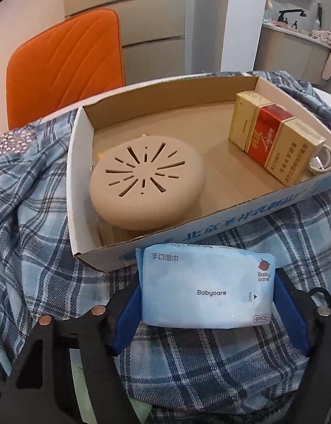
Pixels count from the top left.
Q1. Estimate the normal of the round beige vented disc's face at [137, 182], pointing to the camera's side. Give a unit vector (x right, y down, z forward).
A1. x=-0.07, y=-0.55, z=-0.83

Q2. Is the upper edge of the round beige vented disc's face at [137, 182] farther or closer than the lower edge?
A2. Farther

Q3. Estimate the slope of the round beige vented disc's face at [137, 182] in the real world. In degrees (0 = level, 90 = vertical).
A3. 4°

